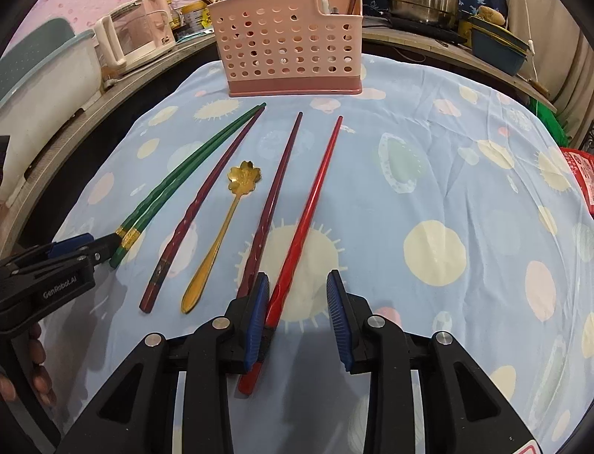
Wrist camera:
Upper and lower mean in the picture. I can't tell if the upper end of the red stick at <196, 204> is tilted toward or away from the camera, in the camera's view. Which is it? Away
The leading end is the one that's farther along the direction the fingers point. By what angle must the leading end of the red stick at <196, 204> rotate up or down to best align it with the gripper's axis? Turn it 43° down
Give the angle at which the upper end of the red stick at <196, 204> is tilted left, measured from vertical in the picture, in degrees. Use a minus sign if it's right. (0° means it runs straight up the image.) -30
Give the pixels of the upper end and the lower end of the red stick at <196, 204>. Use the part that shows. <264, 106> and <143, 311>
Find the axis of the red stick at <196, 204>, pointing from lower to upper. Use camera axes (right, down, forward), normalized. (0.26, -0.82, 0.51)
